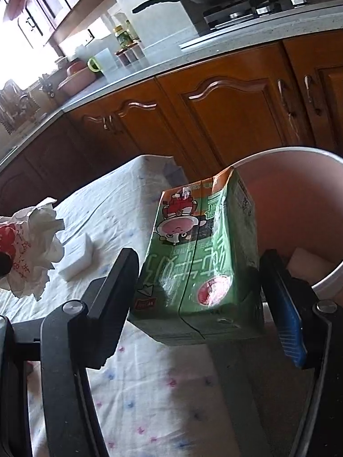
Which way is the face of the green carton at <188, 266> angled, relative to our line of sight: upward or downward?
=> Upward.
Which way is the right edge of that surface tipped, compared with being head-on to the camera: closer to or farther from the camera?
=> Closer to the camera.
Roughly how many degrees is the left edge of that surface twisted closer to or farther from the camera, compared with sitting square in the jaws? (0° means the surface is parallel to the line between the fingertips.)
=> Farther from the camera by 24 deg.
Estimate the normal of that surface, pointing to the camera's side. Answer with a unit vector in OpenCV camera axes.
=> (-0.47, -0.59, -0.66)
